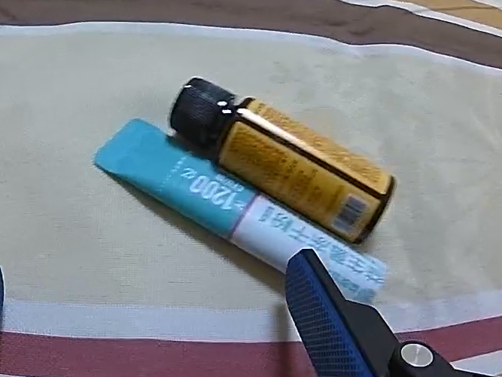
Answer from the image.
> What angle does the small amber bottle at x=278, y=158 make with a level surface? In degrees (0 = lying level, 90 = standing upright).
1°
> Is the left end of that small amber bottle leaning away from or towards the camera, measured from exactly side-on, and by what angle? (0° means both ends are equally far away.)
away by 5°
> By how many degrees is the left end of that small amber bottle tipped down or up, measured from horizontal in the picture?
up by 30°
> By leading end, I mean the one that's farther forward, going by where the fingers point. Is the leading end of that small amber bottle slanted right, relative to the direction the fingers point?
no
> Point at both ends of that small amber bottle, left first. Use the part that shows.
x=175, y=99 and x=379, y=219
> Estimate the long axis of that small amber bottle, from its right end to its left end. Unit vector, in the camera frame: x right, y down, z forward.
(-0.85, -0.51, 0.09)
